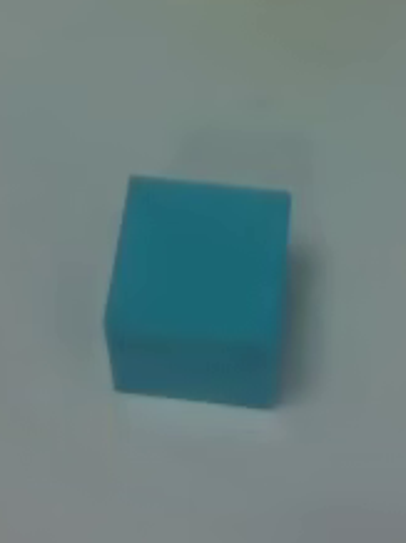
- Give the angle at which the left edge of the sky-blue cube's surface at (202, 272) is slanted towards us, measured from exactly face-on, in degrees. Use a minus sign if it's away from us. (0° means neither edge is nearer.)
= -4
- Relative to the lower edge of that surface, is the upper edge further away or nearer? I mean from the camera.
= Further away
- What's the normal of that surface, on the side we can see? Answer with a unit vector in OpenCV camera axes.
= x=-0.06, y=-0.43, z=-0.90
